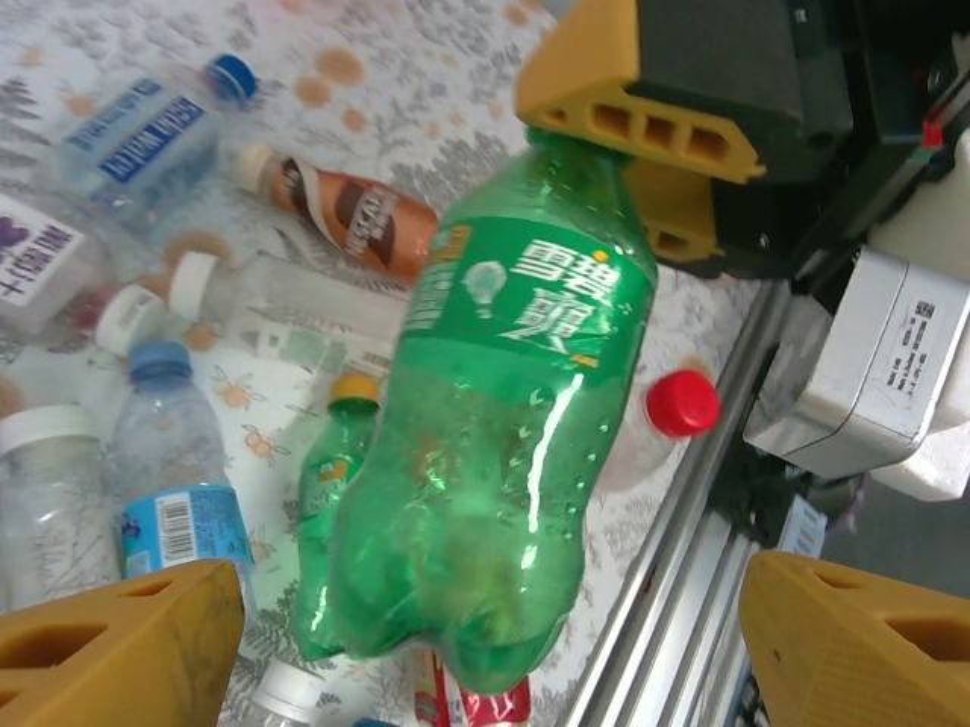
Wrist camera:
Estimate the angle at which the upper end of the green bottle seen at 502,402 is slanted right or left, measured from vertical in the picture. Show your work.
Ends: upper 576,138; lower 424,677
Result: 16° right
